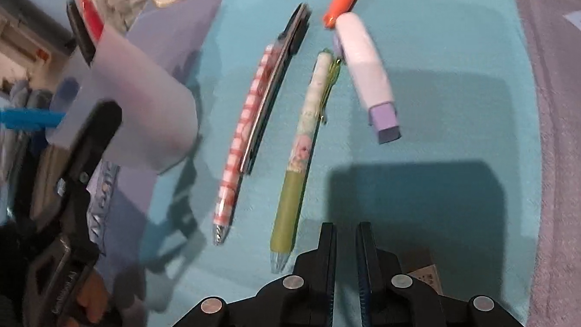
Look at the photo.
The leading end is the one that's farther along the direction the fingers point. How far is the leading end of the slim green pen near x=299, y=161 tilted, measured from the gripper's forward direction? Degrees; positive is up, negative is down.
63
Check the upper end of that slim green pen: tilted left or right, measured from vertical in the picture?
right
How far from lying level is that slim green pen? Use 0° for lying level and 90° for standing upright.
0°
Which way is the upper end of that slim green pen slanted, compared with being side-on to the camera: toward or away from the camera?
away from the camera
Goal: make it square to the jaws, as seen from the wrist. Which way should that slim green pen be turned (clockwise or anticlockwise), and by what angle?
turn it 13° anticlockwise
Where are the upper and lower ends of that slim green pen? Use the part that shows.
x=330, y=50 and x=274, y=273
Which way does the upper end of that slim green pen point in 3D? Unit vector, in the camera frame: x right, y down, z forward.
(0.25, -0.96, 0.15)
